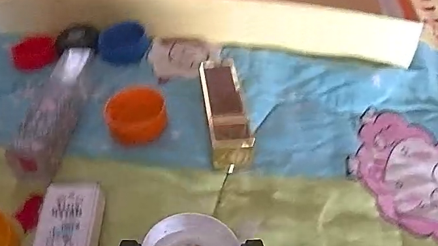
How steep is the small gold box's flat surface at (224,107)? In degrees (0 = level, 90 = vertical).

2 degrees.

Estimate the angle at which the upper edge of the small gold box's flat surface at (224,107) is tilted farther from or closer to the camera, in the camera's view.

47 degrees farther.

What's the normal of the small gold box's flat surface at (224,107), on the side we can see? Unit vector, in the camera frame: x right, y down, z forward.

(-0.04, -0.71, -0.70)

